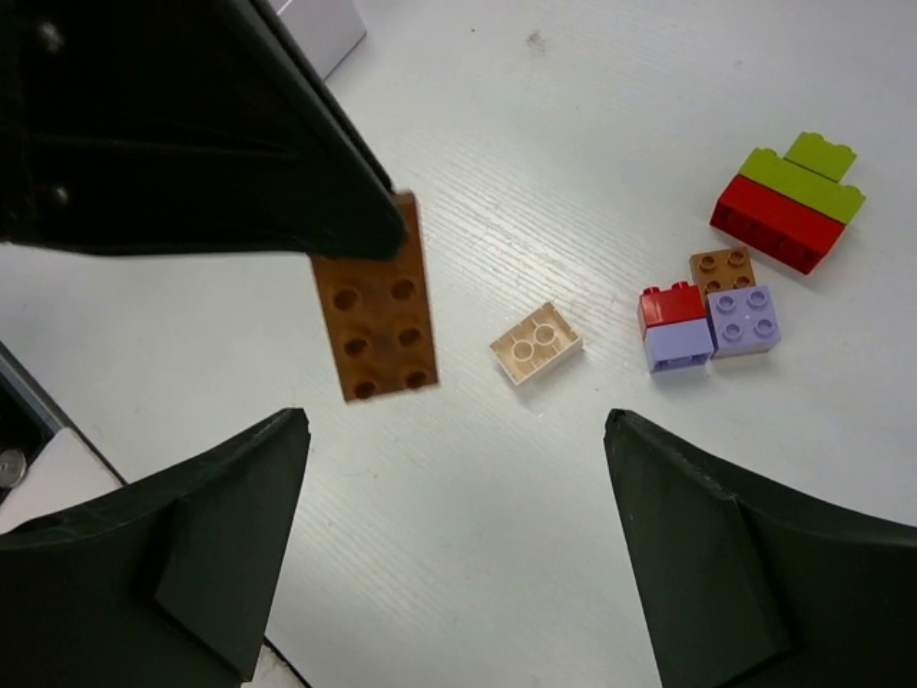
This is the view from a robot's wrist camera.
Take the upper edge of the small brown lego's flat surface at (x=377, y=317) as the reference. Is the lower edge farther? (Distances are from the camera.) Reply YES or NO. YES
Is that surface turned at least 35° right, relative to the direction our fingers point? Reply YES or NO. NO
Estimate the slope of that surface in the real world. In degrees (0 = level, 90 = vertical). 51°.
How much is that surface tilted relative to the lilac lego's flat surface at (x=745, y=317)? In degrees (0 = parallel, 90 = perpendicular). 52°.
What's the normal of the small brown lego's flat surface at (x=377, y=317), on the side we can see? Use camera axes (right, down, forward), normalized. [0.23, 0.46, -0.86]
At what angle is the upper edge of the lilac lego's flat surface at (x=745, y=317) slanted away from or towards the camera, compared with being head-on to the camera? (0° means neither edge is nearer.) 19° away.
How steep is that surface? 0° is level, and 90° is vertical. 1°.
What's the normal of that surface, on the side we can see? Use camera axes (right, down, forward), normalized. [-0.24, -0.27, -0.93]
